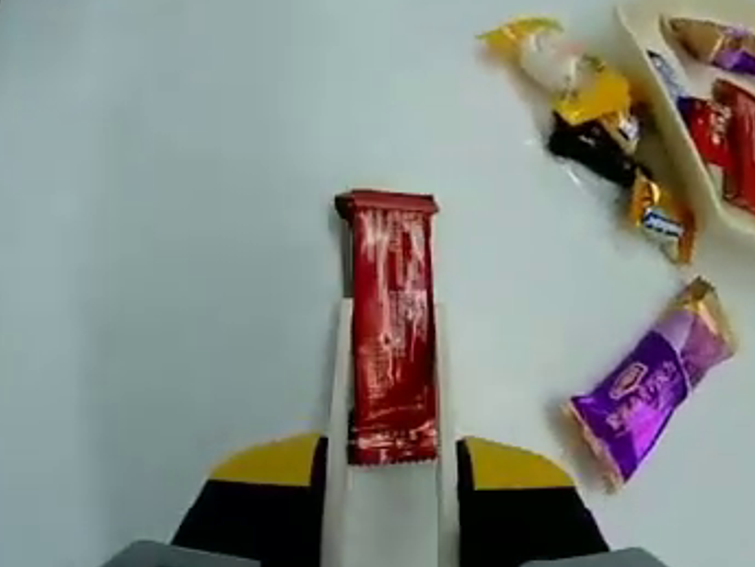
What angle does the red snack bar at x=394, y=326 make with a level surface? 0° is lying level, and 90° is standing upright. 3 degrees
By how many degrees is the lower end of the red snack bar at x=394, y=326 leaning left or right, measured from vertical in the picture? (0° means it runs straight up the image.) right by 2 degrees
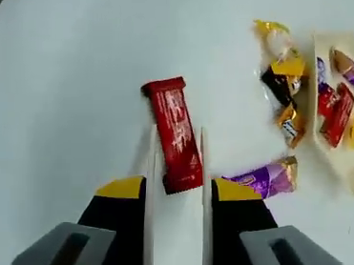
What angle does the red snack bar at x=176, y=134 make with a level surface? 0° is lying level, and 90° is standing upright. 1 degree
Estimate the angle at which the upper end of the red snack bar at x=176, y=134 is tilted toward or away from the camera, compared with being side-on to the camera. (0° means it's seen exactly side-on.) toward by 1 degree
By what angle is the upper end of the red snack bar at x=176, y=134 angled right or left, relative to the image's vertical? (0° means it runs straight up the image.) left by 13 degrees
